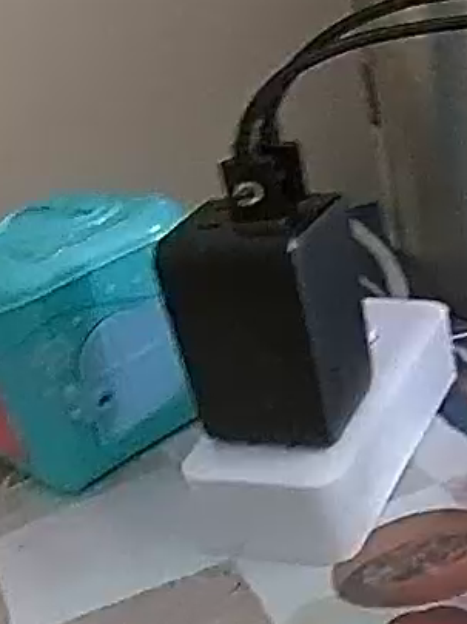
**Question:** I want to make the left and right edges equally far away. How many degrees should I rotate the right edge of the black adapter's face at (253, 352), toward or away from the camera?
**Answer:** Turn it away from the camera by 19°

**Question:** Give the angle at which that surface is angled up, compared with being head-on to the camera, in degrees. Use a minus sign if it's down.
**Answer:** -32

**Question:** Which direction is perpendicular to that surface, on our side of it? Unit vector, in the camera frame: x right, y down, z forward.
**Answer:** (-0.30, 0.48, -0.83)

